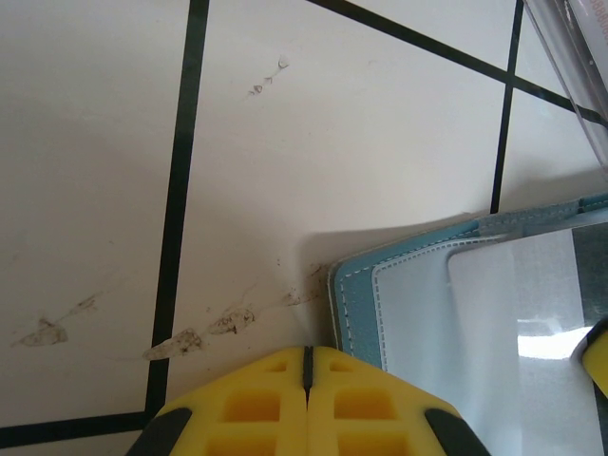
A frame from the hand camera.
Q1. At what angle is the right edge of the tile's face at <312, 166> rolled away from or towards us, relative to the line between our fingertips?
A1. away by 27°

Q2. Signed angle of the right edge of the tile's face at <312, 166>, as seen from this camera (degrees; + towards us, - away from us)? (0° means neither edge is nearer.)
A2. -28

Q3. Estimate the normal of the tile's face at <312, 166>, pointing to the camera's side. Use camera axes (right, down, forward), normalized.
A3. [0.45, 0.06, -0.89]

